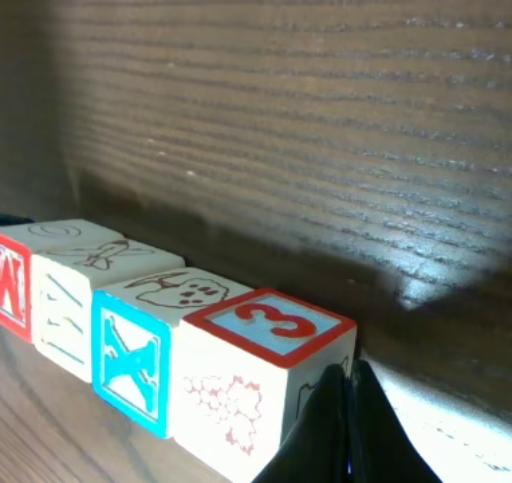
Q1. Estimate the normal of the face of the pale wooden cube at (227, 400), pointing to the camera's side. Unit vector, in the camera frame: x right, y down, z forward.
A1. (-0.63, 0.10, -0.77)

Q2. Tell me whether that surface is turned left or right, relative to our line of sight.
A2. Left

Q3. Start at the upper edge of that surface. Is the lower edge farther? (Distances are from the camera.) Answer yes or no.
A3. Yes

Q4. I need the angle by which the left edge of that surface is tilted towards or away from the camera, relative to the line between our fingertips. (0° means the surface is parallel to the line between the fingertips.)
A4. Away by 28 degrees

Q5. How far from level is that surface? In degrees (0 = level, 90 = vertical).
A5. 3 degrees

